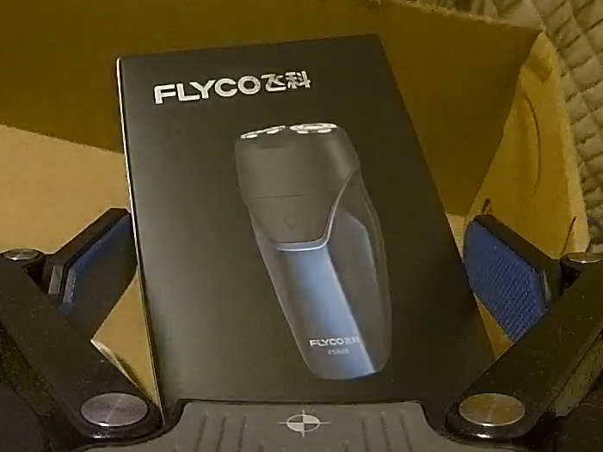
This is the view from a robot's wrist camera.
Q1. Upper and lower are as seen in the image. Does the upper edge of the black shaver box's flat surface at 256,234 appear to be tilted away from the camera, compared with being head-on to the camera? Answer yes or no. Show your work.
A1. Normal (right, down, forward): (0.04, -0.41, -0.91)
Result: Yes.

